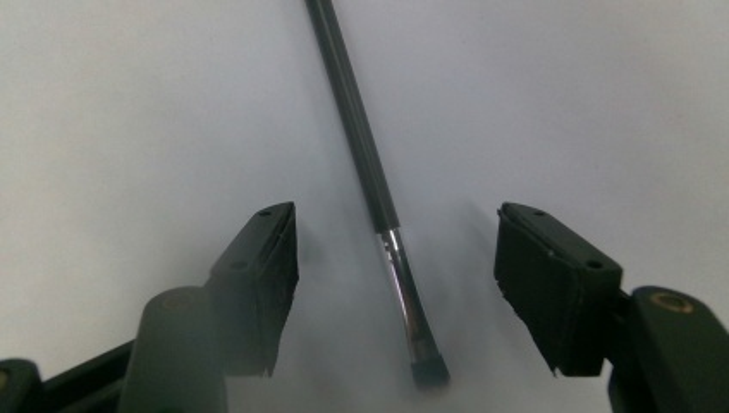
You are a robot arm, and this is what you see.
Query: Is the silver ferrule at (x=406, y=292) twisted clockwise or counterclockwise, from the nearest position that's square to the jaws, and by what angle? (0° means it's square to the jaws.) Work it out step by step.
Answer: Ends: upper (x=388, y=230); lower (x=426, y=359)
Axis, lower to upper (right, down, forward): (-0.29, -0.96, -0.03)
Fingers: (-0.01, -0.31, 0.95)
Result: 18° counterclockwise
